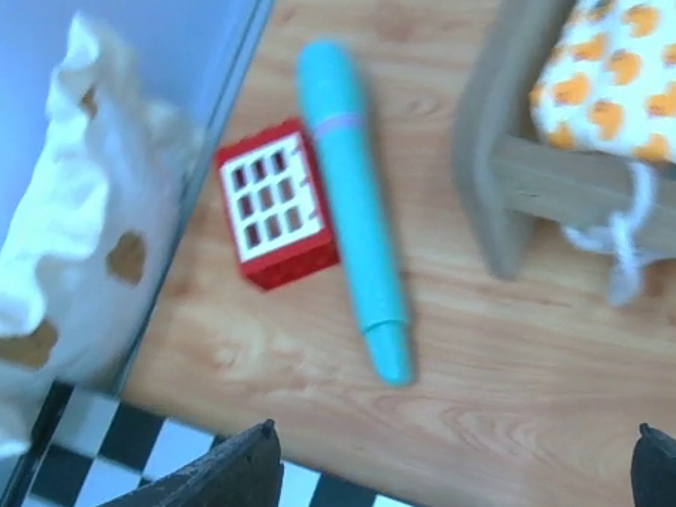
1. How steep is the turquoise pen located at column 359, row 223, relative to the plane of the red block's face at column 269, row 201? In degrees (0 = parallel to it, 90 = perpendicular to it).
4 degrees.
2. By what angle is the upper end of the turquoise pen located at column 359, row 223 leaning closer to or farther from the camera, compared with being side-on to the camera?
28 degrees farther from the camera.
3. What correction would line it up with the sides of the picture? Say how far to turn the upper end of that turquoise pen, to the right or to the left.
Turn it 14 degrees to the right.
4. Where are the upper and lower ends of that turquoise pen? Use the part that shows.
column 315, row 41 and column 398, row 386
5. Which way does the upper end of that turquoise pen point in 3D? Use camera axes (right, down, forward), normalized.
(-0.19, -0.89, 0.41)
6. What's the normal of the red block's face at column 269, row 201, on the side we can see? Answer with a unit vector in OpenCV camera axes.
(-0.35, -0.39, -0.86)
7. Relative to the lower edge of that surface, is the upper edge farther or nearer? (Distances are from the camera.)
Farther.
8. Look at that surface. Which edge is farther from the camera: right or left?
The left edge.
